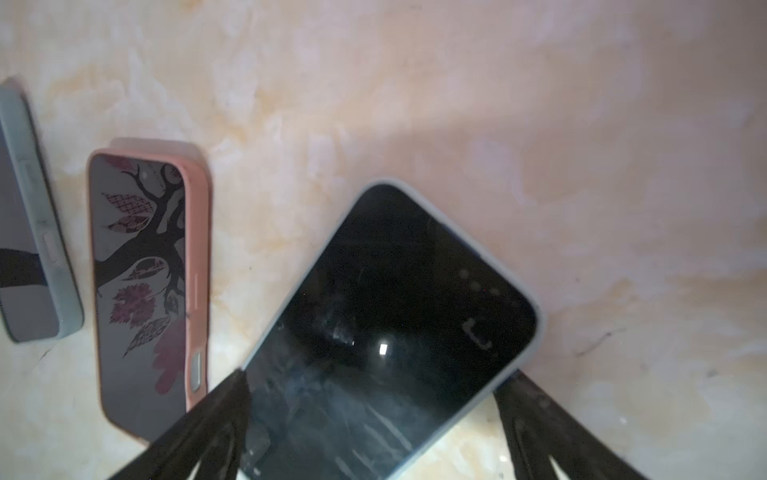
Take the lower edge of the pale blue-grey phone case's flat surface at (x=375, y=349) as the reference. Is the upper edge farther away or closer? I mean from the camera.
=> closer
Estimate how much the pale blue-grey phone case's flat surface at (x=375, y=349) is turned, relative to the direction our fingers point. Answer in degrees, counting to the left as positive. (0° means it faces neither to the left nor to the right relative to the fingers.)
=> 20
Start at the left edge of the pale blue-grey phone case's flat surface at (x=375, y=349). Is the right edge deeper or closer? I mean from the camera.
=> closer
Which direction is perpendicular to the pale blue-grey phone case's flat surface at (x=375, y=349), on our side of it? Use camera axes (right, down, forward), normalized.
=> x=-0.27, y=0.14, z=-0.95
